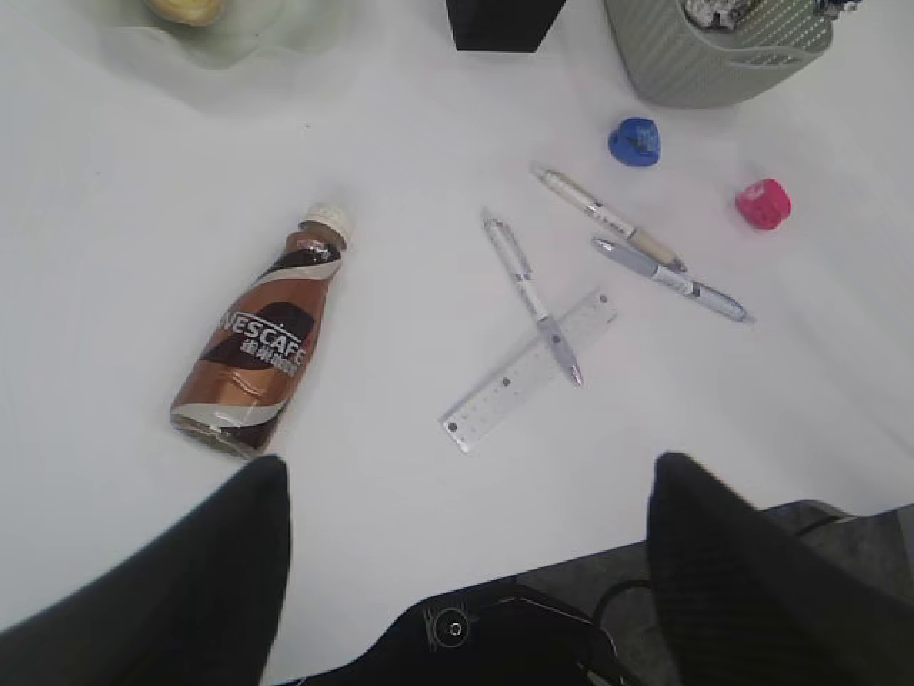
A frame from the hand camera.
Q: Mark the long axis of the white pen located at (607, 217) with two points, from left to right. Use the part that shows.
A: (532, 164) and (685, 271)
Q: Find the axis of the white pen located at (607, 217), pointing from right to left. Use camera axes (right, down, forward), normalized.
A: [-0.83, -0.55, -0.09]
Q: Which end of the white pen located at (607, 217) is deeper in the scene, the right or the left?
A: The right end
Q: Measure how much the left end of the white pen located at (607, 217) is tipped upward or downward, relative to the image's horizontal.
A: Upward by 35°
